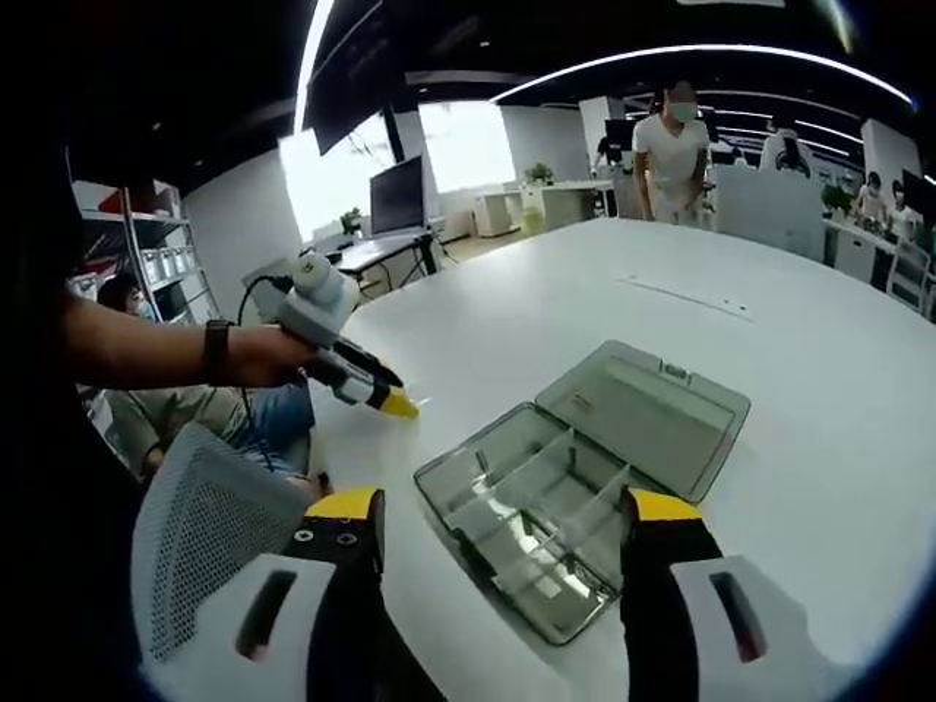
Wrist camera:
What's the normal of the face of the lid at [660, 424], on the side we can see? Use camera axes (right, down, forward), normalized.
[-0.24, -0.85, -0.48]
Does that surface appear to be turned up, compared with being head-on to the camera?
Yes
